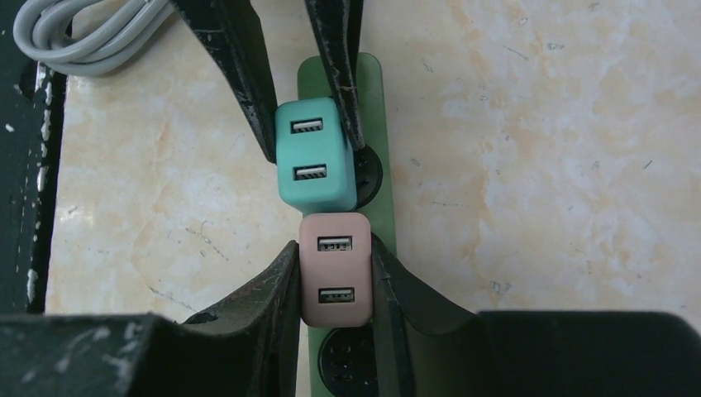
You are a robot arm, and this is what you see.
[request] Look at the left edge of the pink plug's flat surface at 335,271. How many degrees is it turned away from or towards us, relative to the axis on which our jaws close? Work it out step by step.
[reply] Normal (right, down, forward): x=0.02, y=-0.15, z=-0.99
Line between the fingertips: x=1.00, y=0.01, z=0.01
Result: 0 deg
